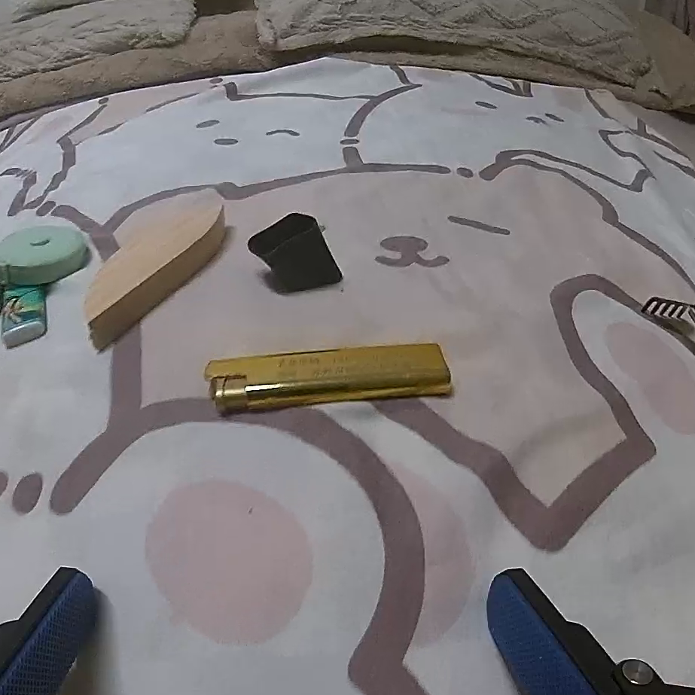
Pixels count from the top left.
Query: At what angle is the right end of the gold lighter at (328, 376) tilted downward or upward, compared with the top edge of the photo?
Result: 6° up.
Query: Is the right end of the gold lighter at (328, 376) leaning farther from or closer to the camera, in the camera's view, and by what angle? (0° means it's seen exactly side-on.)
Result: 6° farther.
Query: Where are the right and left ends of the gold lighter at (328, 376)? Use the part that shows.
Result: (449, 366) and (206, 390)
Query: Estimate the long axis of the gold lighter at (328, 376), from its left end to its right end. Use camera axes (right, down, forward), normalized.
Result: [0.99, -0.09, 0.14]
